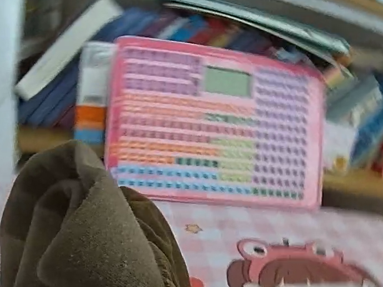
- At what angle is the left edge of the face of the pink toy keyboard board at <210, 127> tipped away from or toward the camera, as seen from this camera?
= 19 degrees toward
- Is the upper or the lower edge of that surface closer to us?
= Lower
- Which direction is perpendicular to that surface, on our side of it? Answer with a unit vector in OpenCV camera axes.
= x=0.27, y=-0.12, z=-0.95
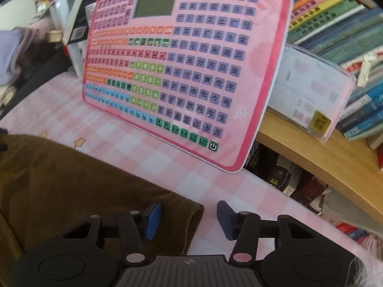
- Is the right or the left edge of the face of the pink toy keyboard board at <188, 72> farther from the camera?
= Left
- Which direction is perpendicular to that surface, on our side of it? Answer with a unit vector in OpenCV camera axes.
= x=-0.52, y=0.25, z=-0.82
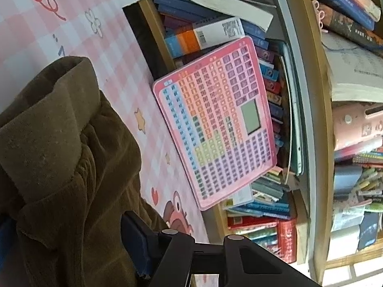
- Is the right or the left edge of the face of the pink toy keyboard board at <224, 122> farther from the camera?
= Right
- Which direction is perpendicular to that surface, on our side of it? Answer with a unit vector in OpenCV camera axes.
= x=0.43, y=0.42, z=-0.80
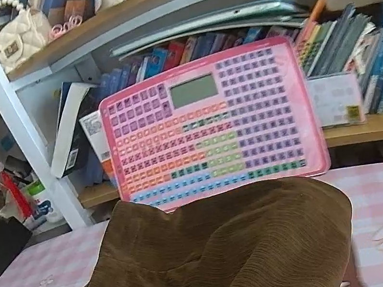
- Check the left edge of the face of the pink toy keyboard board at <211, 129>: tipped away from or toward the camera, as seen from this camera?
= Away
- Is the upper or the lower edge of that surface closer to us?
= Lower
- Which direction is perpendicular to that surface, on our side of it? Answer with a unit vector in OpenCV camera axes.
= x=-0.33, y=-0.10, z=-0.94
